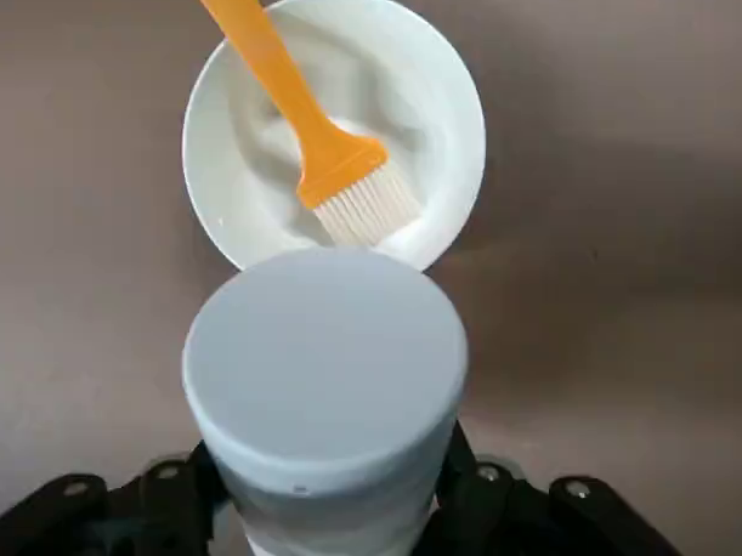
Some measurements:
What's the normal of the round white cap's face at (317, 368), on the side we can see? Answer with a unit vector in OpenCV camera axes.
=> (0.02, -0.67, -0.74)
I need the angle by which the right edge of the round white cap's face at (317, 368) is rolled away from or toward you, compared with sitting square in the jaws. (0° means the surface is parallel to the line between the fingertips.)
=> 2 degrees away
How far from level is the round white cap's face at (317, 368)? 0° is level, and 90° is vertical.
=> 48 degrees
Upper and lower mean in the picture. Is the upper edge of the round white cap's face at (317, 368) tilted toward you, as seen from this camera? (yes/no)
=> no
